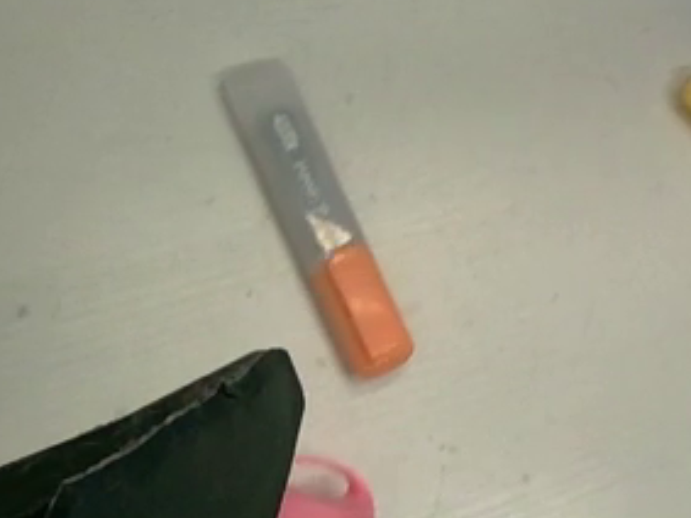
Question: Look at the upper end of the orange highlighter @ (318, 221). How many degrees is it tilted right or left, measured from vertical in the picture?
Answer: Left by 25 deg.

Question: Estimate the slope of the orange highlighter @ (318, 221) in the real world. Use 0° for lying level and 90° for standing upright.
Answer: 4 deg.

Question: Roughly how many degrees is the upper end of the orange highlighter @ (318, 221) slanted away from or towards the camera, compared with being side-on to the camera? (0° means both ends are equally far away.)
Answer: Away by 11 deg.

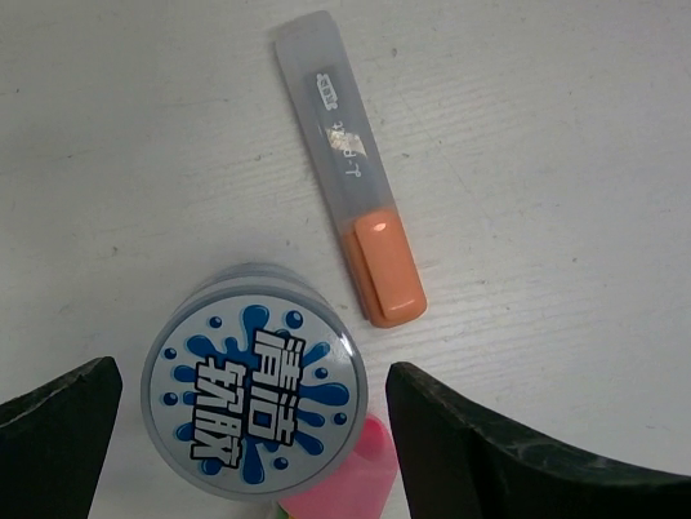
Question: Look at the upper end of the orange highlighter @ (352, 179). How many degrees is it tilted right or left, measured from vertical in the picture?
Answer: Left by 18 deg.

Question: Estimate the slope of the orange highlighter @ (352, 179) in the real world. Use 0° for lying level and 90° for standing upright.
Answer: 3 deg.

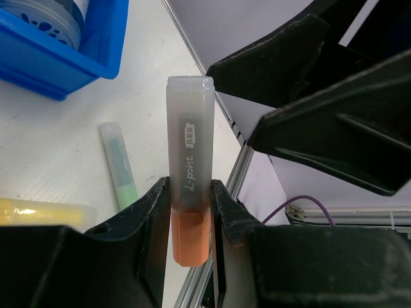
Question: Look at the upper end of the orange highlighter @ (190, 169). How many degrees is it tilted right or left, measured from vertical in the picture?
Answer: Left by 1 deg.

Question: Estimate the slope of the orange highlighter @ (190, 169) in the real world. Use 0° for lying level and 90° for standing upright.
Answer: 21 deg.

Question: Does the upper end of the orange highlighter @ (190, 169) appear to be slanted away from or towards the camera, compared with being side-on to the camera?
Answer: Towards.

